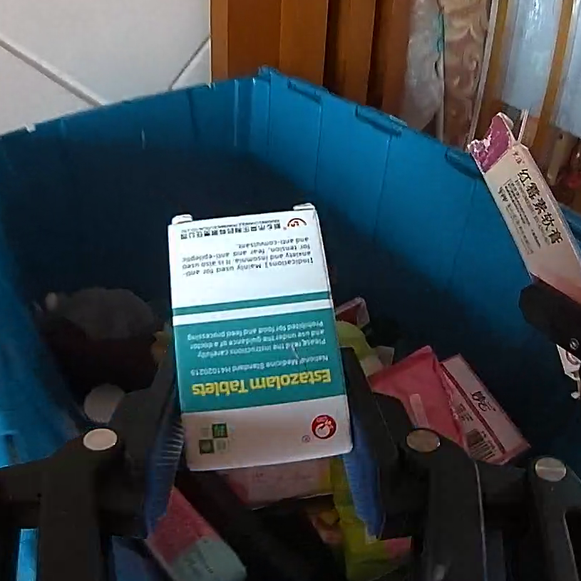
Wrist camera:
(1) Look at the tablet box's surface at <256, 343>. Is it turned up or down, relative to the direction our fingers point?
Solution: up
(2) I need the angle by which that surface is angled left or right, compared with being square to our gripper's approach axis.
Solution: left by 1°
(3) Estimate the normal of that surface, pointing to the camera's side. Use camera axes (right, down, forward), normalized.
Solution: [0.07, -0.18, -0.98]
